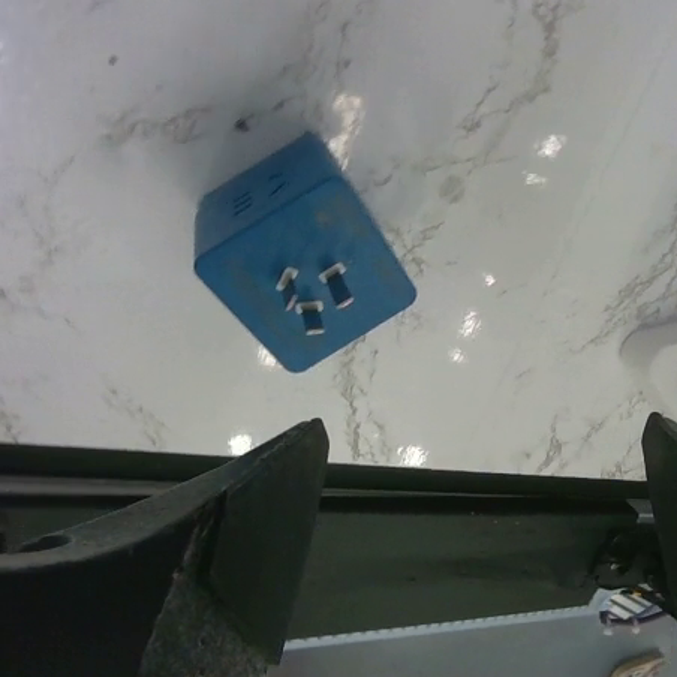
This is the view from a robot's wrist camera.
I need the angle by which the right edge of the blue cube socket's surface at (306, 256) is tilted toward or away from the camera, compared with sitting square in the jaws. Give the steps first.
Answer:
Normal (right, down, forward): (0.18, 0.51, -0.84)
Line between the fingertips: (0.97, -0.01, -0.25)
Result: 22° away from the camera
